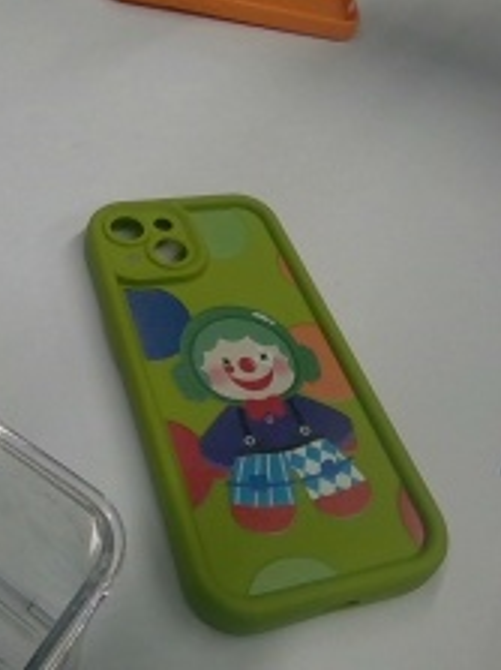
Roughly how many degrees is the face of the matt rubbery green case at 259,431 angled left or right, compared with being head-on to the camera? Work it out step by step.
Normal (right, down, forward): (0.26, -0.61, -0.75)
Result: right by 18°
